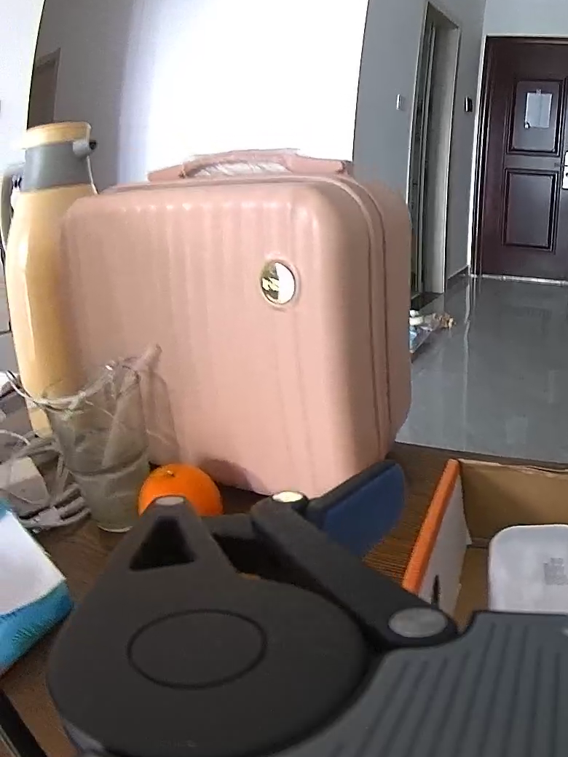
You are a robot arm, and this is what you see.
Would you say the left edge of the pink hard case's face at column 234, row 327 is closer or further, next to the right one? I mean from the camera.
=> Further
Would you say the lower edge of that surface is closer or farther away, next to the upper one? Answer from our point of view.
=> Farther away
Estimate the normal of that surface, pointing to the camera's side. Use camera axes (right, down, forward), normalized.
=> x=-0.48, y=0.38, z=-0.79
